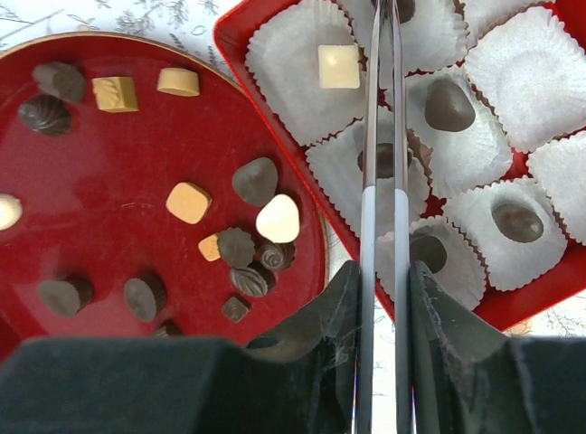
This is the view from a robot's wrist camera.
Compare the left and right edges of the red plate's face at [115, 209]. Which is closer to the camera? the right edge
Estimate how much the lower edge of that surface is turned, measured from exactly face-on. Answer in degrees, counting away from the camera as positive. 13
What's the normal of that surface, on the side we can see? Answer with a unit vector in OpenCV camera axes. (-0.26, 0.20, -0.94)
